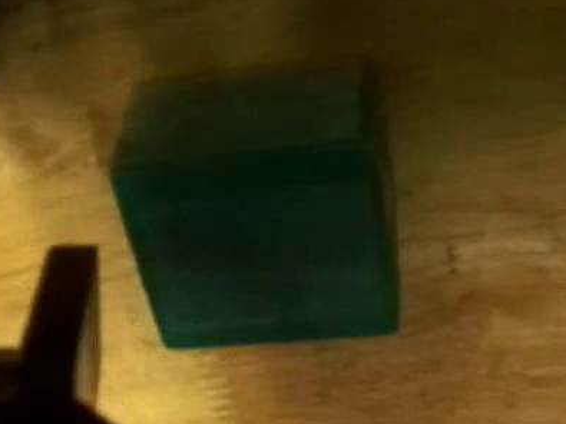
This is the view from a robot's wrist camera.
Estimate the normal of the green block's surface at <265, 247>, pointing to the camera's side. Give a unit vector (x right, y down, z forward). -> (-0.09, 0.56, -0.82)
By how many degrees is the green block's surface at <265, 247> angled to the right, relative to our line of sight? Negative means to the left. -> -7
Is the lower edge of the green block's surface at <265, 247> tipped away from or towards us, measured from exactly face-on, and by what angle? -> 36° away
